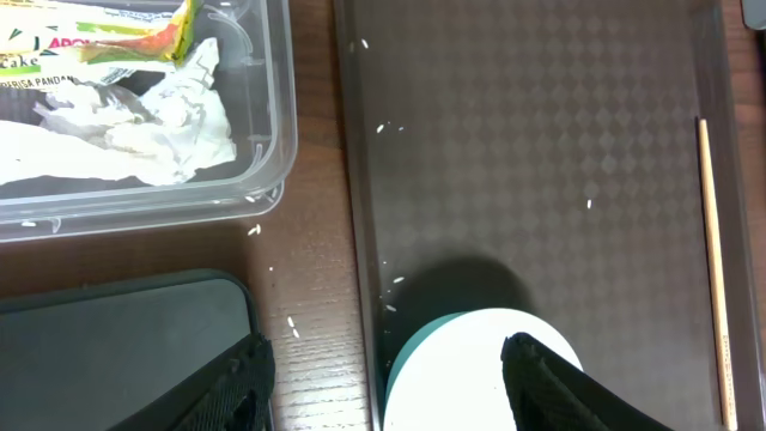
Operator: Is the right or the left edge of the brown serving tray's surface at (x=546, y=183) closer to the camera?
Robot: The left edge.
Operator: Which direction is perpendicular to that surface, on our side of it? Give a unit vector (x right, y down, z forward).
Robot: [0.21, -0.05, -0.98]
